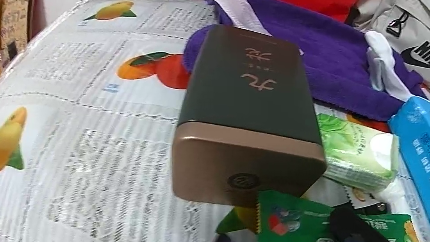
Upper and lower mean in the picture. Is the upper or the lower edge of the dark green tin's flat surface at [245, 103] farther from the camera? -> Upper
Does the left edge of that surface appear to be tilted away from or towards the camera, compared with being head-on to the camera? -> Towards
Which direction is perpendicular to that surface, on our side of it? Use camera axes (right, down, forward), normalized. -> (0.14, -0.66, -0.74)
